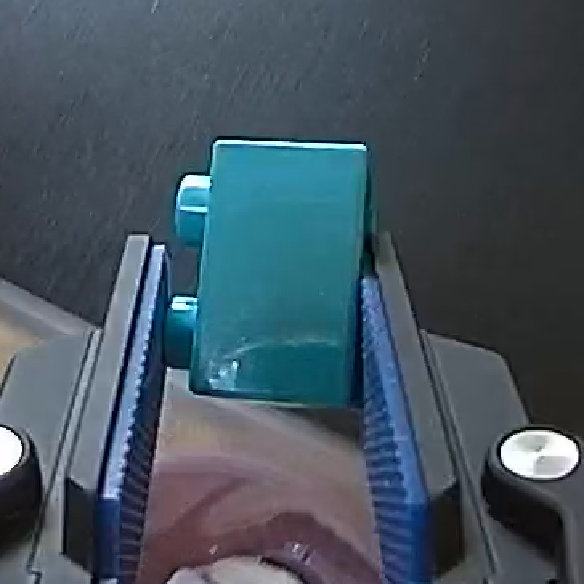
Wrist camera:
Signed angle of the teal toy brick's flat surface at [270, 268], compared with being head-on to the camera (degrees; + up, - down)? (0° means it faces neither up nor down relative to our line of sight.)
8

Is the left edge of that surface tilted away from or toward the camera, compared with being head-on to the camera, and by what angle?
7° away

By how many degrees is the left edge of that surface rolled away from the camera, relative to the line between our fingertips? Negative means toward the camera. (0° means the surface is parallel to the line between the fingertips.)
9

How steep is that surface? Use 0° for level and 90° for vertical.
15°

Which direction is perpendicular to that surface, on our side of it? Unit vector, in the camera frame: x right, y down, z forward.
[-0.10, -0.12, -0.99]

